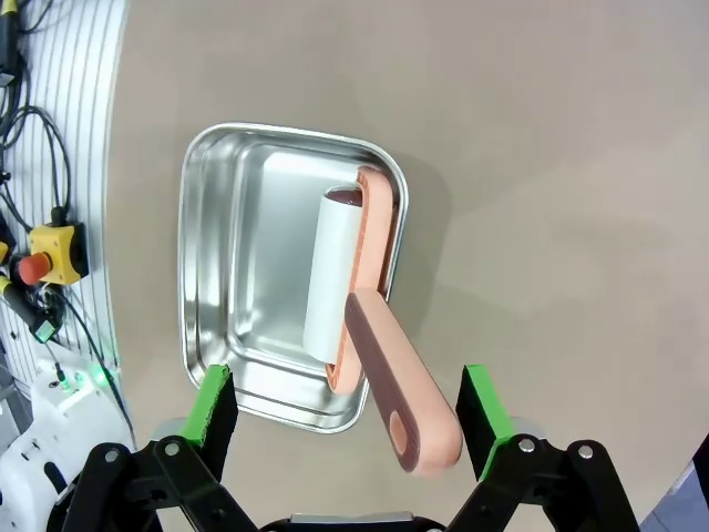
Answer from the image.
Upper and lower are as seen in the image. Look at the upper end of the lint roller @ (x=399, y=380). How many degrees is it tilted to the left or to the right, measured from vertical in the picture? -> 25 deg left
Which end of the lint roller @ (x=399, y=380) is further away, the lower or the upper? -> Upper
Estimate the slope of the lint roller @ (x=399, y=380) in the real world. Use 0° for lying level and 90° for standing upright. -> 68 deg
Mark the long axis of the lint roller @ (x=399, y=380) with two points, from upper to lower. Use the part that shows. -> (x=356, y=290) and (x=442, y=470)
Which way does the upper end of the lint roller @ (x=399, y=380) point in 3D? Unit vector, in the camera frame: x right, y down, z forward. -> [-0.19, -0.36, 0.91]
